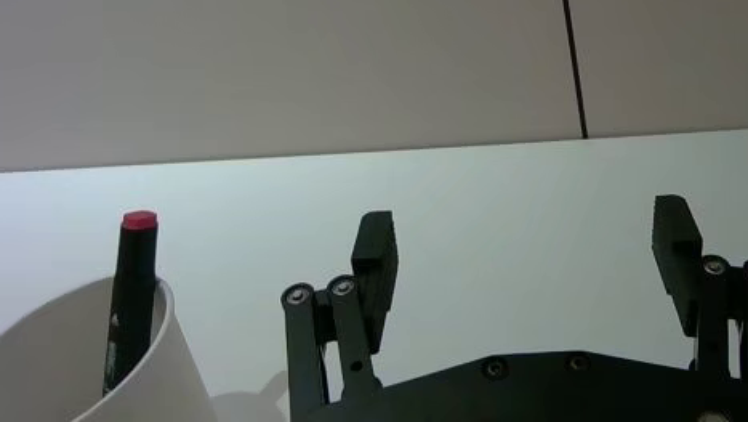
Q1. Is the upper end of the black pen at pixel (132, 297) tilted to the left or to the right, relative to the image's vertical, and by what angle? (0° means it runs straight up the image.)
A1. 7 deg right

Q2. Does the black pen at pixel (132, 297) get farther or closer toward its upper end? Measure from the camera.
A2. closer

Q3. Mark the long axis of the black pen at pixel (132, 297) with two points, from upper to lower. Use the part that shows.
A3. (142, 210) and (120, 391)

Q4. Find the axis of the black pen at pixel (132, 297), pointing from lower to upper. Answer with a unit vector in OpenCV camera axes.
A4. x=0.11, y=-0.94, z=-0.33

